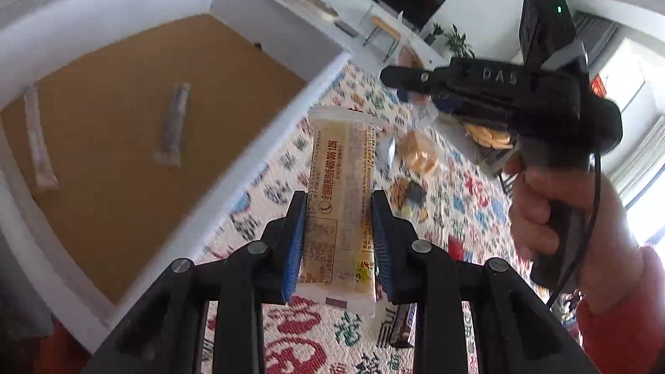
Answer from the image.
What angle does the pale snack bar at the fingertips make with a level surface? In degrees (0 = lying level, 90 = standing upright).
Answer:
14°
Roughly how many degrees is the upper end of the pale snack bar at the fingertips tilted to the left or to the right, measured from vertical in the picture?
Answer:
4° to the right
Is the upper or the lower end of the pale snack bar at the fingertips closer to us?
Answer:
The lower end
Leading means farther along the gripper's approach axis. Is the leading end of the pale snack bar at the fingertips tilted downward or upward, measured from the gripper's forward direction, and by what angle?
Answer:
42° upward
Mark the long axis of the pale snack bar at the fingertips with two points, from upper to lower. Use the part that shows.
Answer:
(346, 107) and (333, 314)
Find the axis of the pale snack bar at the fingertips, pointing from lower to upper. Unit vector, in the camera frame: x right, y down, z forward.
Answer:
(0.07, -0.93, 0.35)
